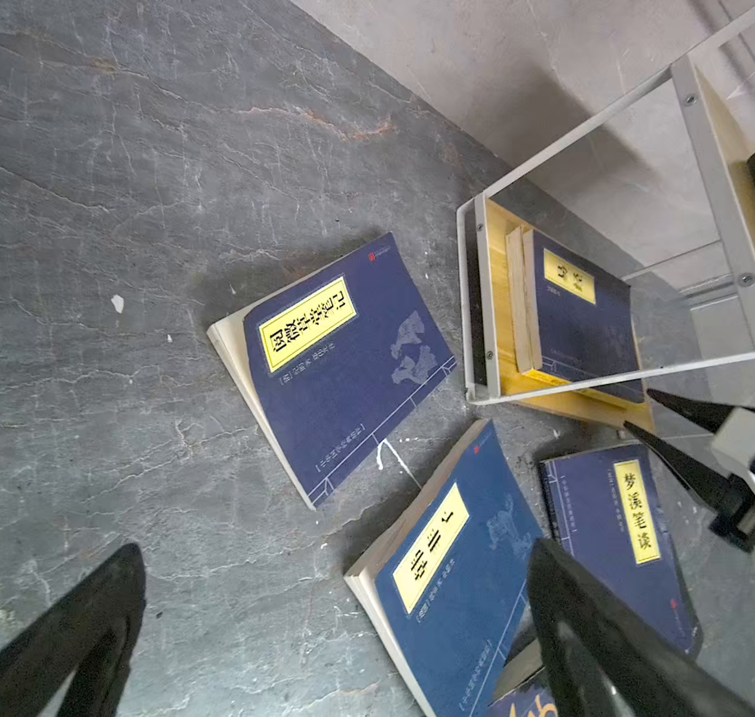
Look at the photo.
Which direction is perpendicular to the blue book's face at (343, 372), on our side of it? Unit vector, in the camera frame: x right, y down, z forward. [0.67, -0.16, -0.73]
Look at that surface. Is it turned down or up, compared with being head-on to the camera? Up
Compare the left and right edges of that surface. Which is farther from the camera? Right
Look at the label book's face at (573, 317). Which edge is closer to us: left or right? Left
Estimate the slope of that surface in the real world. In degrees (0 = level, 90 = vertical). 3°
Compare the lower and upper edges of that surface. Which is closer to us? Lower
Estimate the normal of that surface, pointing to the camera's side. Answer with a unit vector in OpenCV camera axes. [0.60, -0.19, -0.78]
